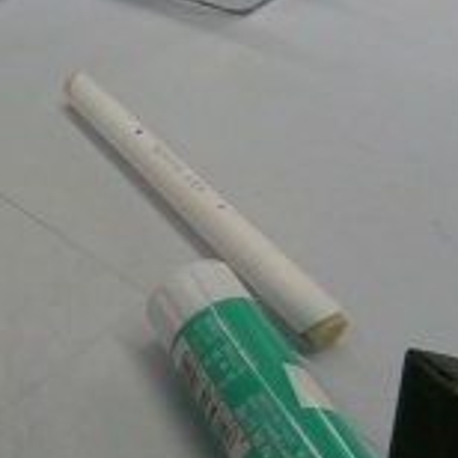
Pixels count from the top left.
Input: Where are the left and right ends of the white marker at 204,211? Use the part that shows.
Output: 69,82 and 337,338
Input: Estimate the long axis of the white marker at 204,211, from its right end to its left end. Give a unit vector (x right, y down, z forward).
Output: (-0.60, -0.57, 0.56)
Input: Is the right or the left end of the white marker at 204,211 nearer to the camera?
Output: Right.
